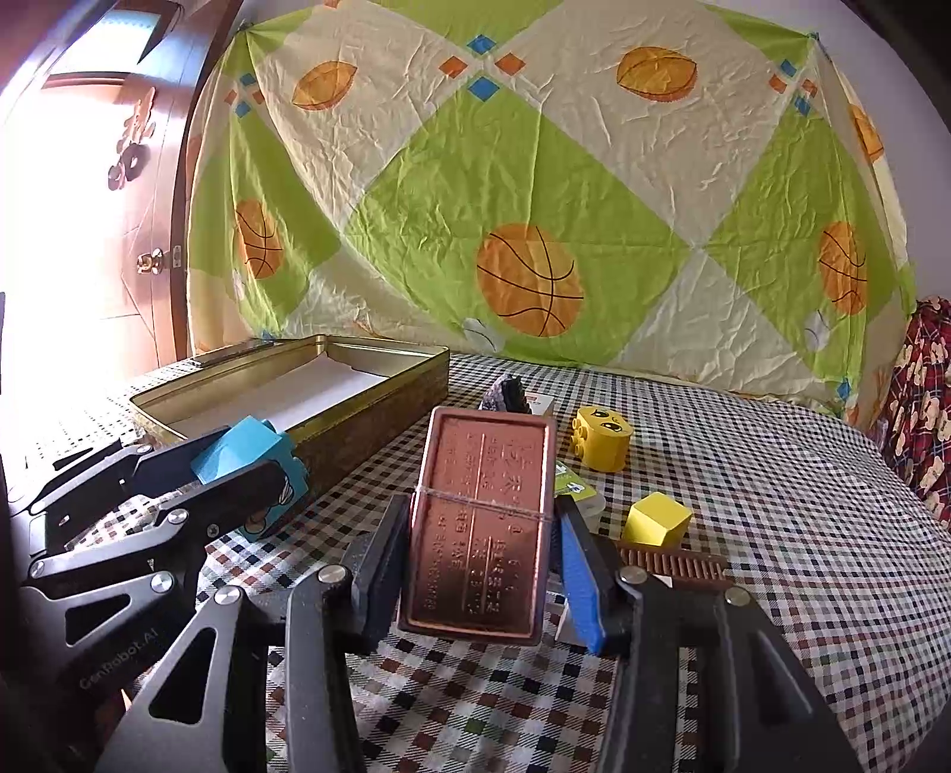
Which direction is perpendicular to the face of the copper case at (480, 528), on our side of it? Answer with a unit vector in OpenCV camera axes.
(-0.03, -0.52, -0.86)

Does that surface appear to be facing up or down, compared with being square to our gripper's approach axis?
Up.

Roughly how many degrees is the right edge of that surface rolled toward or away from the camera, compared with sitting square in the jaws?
Toward by 1°.

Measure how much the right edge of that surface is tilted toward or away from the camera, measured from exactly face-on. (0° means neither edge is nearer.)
Toward by 1°.

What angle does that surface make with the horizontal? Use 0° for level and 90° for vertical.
41°.

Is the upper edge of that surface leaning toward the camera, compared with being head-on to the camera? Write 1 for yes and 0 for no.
0

